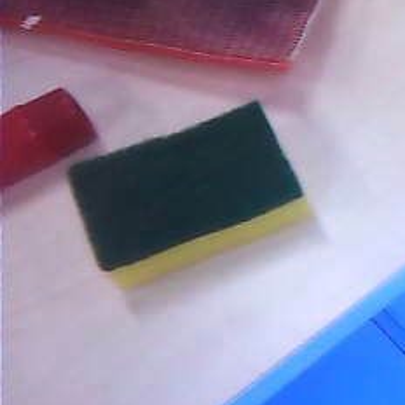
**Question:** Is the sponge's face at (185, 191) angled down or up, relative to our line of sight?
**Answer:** up

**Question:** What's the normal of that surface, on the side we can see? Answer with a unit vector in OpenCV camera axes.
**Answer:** (-0.27, -0.51, -0.82)

